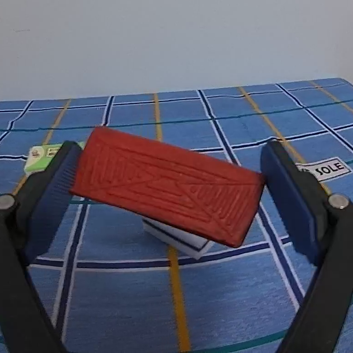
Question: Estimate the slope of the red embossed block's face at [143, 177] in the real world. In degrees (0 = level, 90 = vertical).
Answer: 37 deg

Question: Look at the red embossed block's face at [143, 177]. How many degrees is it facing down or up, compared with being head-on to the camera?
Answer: 14 deg up

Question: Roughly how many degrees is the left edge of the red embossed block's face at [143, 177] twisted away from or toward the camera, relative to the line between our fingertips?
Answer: 3 deg away

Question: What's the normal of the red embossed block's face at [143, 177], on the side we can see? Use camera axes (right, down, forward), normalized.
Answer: [-0.02, -0.25, -0.97]

